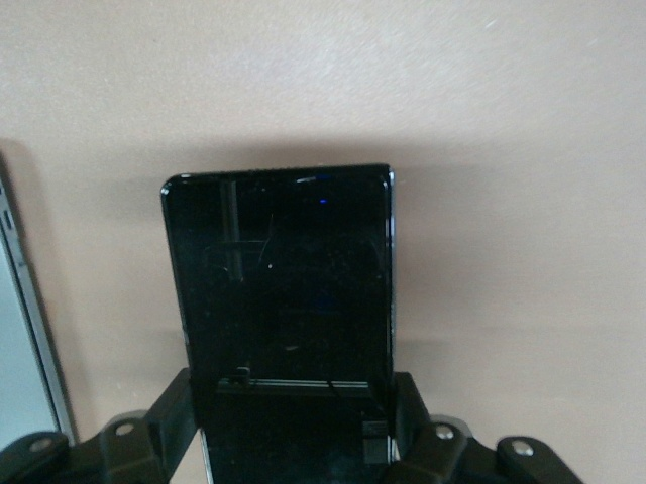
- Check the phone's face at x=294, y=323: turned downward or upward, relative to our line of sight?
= Downward
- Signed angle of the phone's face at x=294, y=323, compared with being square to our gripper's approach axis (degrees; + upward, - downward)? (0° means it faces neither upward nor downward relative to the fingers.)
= -9
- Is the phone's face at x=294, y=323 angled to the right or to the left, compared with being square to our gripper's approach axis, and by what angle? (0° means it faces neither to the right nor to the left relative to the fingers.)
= 3° to the left
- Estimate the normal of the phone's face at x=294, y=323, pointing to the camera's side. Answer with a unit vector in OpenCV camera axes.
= x=-0.05, y=0.26, z=-0.96
